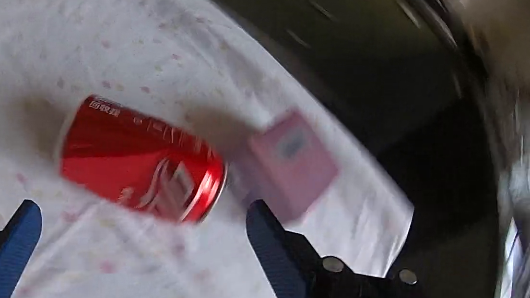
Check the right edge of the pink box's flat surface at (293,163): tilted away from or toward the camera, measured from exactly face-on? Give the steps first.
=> Normal (right, down, forward): (0.52, -0.43, -0.74)
Result: away
